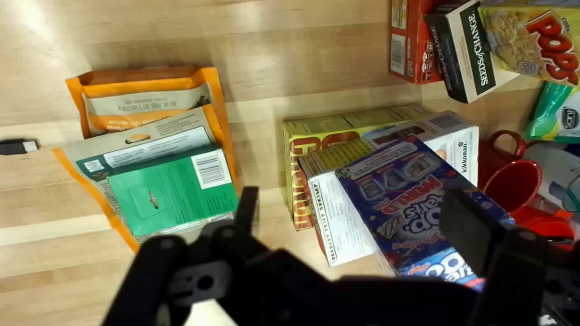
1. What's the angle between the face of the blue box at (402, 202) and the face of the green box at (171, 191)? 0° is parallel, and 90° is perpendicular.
80 degrees
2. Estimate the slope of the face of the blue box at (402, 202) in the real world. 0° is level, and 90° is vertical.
80 degrees
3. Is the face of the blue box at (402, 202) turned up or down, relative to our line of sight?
up
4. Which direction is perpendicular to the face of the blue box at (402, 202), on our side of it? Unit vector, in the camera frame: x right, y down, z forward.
(-0.23, -0.75, -0.62)
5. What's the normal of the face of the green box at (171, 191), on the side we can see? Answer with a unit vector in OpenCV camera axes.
(0.21, 0.42, -0.88)
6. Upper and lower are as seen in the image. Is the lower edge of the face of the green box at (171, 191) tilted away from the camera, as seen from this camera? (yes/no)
yes
